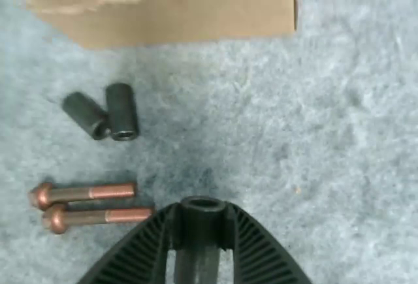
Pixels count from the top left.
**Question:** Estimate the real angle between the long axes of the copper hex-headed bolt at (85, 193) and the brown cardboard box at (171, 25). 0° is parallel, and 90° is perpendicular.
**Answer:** 9°

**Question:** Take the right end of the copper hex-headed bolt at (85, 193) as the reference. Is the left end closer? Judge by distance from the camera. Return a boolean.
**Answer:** false

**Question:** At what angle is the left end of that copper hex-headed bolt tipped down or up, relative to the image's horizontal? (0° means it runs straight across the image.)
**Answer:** down by 4°

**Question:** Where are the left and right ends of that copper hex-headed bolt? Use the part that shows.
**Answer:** (29, 197) and (135, 190)

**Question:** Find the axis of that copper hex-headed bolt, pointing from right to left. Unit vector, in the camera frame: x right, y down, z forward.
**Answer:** [-0.97, 0.10, 0.22]

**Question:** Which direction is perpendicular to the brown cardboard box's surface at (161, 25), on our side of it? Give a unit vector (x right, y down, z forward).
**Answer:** [-0.07, 0.99, -0.13]

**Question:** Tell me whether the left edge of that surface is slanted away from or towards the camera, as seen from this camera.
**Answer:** away

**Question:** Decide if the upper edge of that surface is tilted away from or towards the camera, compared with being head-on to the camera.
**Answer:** towards

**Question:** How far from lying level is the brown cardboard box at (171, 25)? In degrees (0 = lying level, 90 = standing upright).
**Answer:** 8°

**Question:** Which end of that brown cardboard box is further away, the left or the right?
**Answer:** left

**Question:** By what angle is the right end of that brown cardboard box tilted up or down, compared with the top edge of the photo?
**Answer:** up by 1°

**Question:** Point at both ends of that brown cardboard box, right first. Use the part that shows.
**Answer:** (295, 24) and (33, 27)

